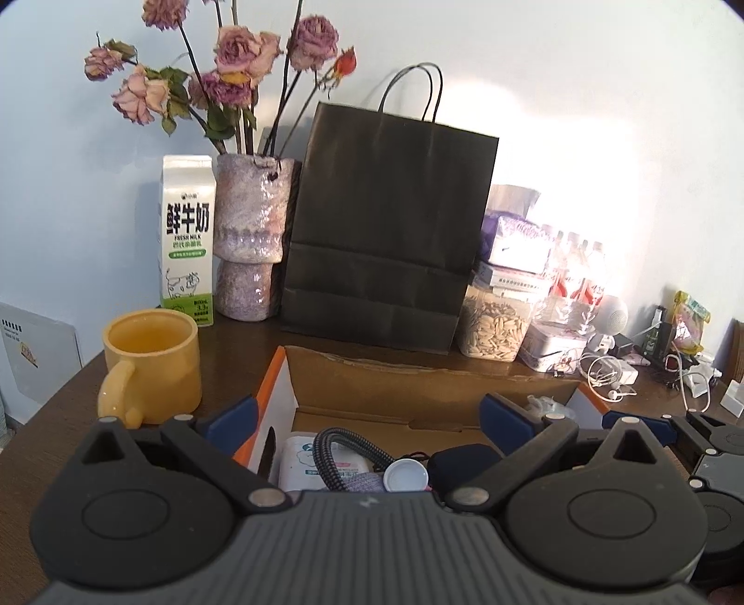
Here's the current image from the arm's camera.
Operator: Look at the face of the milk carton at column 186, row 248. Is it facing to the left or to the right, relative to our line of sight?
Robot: right
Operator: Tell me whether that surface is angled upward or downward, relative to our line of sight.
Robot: down
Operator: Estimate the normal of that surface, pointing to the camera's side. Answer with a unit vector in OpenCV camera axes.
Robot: [0.62, 0.35, -0.70]
